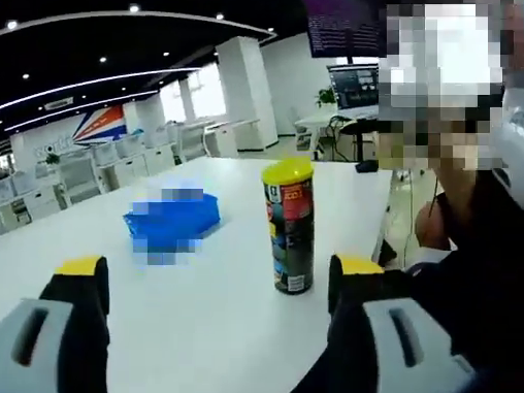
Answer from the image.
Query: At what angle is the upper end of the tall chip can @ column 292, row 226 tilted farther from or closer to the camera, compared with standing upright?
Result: farther from the camera by 2 degrees
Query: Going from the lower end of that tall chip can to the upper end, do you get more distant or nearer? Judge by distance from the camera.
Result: nearer
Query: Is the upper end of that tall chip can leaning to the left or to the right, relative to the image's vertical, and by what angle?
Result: to the left by 4 degrees
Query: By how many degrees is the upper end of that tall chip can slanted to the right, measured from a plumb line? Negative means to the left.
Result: 0
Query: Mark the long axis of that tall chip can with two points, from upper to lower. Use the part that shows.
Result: column 285, row 158 and column 294, row 294
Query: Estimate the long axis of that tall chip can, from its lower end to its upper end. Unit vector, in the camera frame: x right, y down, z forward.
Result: (-0.14, -0.92, -0.38)
